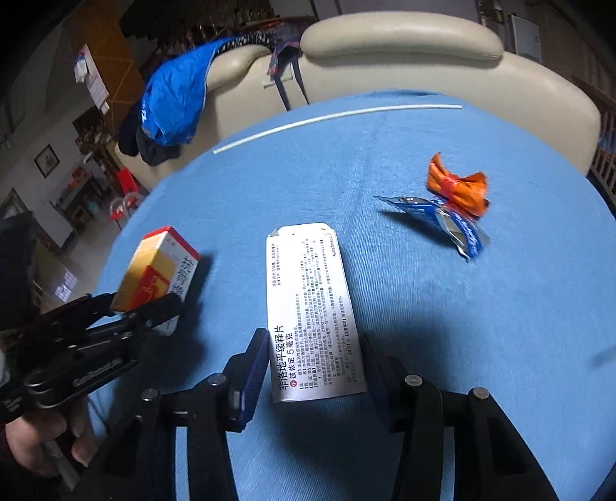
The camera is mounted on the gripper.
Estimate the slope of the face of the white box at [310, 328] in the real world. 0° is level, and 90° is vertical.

8°

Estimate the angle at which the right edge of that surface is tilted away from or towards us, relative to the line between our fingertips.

6° towards

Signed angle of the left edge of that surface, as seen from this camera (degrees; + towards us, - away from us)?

-7

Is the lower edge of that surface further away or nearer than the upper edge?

Nearer

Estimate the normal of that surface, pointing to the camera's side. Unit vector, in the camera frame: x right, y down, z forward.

x=-0.12, y=-0.60, z=-0.79

